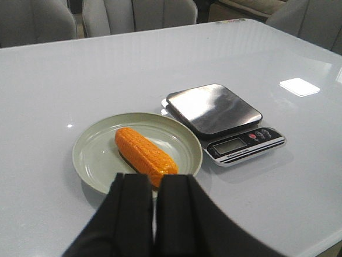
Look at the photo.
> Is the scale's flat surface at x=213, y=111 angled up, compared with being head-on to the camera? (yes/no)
yes
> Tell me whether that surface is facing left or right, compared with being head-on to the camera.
right
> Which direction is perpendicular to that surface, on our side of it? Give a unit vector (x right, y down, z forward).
x=0.08, y=-0.79, z=-0.61
